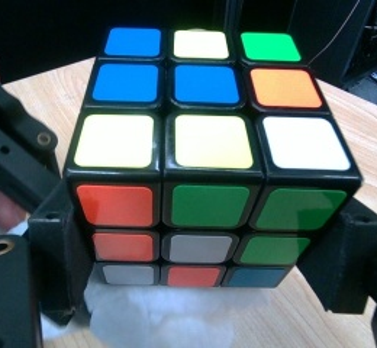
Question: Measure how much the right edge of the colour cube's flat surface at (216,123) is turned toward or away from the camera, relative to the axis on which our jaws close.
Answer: 0 deg

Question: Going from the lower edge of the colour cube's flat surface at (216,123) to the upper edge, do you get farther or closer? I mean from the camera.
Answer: farther

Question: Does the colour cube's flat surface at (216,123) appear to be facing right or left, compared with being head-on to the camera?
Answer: right

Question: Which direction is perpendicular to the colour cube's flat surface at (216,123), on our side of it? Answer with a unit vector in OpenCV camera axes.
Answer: (0.09, -0.58, -0.81)

